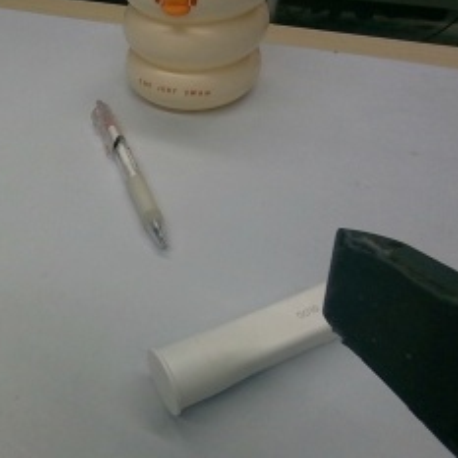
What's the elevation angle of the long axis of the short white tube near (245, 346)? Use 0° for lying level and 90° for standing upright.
0 degrees
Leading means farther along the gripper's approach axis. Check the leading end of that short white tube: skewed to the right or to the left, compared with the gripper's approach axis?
Right
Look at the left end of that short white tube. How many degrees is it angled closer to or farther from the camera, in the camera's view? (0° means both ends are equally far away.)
24 degrees closer
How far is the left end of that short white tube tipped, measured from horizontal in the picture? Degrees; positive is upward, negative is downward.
-26
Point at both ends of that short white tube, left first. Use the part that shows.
(157, 388) and (338, 301)
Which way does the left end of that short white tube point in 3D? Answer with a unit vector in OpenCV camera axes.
x=-0.81, y=0.34, z=-0.47
